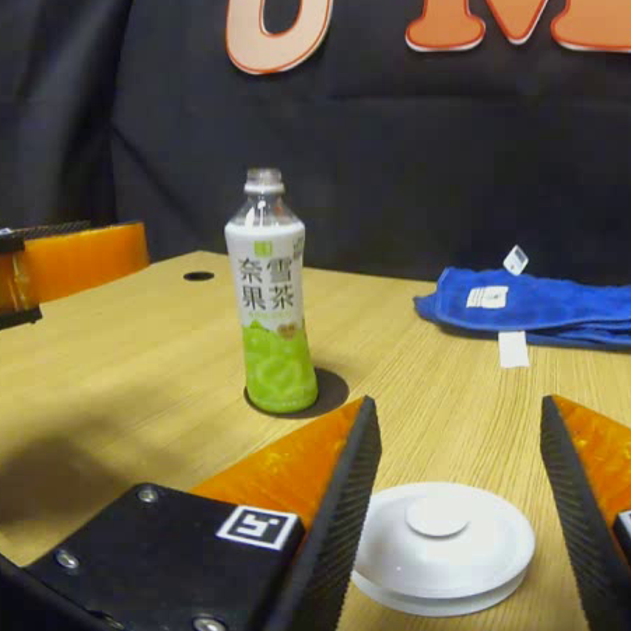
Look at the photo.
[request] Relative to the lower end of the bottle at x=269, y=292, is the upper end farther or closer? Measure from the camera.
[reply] closer
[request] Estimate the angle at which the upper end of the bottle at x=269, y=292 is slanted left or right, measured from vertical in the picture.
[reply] left by 4°
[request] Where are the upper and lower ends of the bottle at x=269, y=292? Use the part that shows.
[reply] x=266, y=168 and x=283, y=415
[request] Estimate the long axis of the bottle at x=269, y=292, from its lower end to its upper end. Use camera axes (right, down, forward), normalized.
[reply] x=-0.02, y=-0.91, z=-0.42
